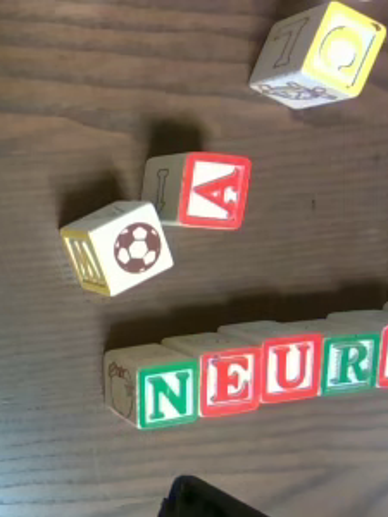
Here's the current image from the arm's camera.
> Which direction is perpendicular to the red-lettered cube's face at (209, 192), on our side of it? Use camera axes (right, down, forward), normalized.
x=0.55, y=0.10, z=-0.83
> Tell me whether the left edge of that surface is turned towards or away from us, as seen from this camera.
towards us
